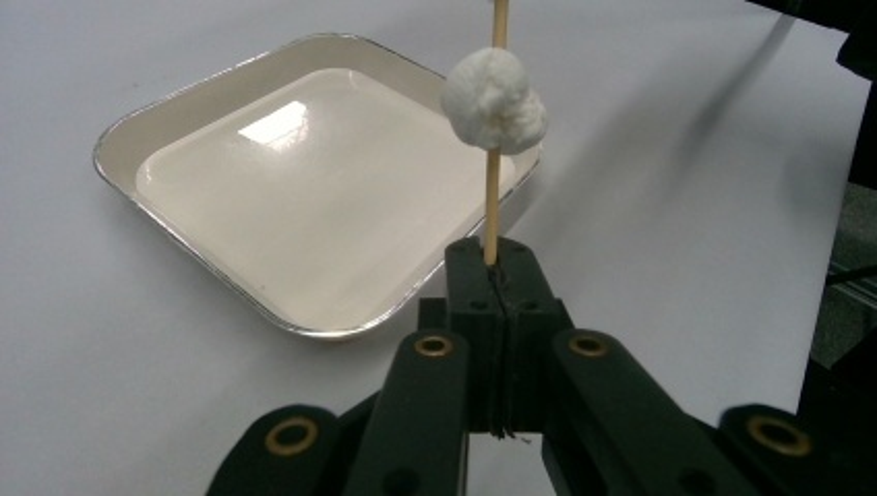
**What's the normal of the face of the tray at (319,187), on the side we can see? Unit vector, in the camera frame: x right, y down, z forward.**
(0.11, -0.61, -0.78)

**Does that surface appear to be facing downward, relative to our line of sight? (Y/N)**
N

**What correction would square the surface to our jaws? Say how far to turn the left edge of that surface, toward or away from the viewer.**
turn it 6° away from the viewer

